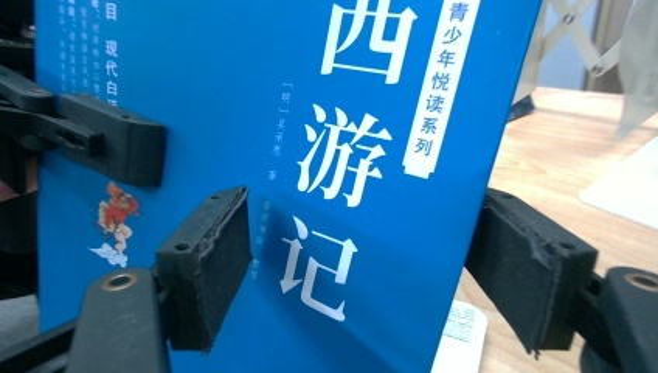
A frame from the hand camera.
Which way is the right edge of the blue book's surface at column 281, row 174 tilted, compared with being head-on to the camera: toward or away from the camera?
Toward.
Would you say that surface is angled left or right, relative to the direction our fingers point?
Left.
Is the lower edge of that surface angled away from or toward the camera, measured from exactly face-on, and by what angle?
10 degrees away.
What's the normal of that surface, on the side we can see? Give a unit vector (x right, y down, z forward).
(-0.39, 0.17, -0.90)
